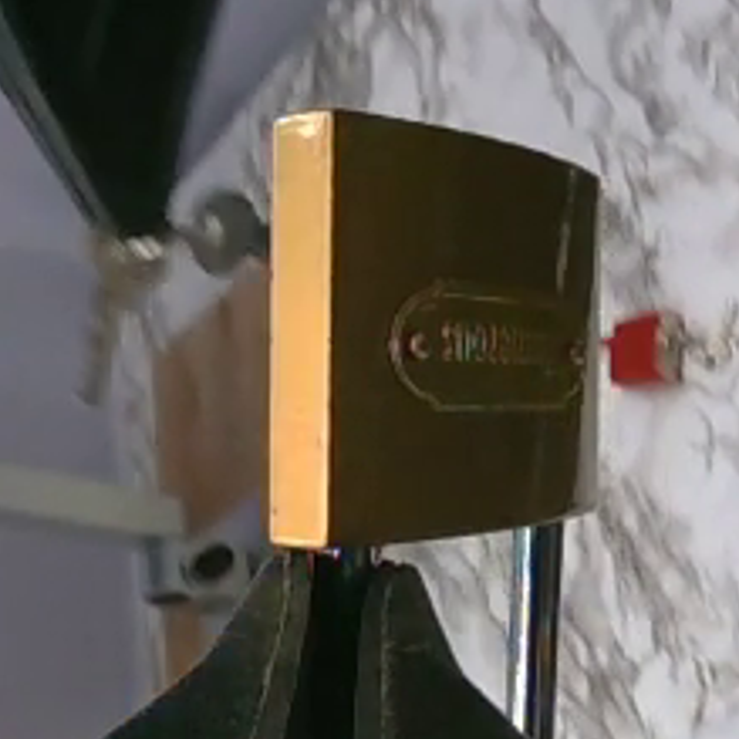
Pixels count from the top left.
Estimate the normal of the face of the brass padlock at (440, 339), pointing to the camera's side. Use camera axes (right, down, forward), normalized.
x=0.67, y=-0.01, z=-0.74
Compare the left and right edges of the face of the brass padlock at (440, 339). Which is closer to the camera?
the left edge
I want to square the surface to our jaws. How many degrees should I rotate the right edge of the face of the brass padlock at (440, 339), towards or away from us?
turn it 44° towards us
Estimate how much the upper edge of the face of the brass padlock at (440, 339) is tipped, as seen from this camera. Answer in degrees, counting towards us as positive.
-2
